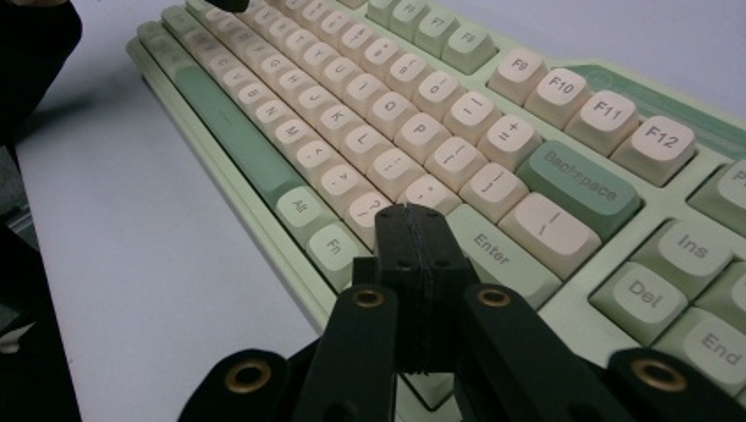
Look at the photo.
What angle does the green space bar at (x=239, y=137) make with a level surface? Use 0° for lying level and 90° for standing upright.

0°

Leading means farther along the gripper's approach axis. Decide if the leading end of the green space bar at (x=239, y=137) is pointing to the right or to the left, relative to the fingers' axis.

to the left

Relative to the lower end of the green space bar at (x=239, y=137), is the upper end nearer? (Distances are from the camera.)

no

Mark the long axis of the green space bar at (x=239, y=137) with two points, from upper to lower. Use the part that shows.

(x=181, y=71) and (x=290, y=196)

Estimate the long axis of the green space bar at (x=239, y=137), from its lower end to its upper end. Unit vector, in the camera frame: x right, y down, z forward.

x=-0.62, y=-0.60, z=0.51

